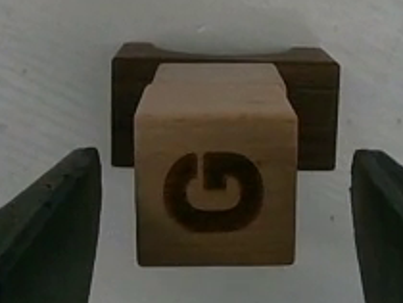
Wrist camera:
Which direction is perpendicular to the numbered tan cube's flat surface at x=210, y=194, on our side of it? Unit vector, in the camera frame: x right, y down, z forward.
x=0.03, y=0.17, z=-0.99
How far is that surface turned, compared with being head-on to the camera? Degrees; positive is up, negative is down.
-13
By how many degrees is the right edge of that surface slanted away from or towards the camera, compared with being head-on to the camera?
2° away from the camera
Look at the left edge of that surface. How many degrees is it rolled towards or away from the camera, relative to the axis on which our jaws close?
4° towards the camera
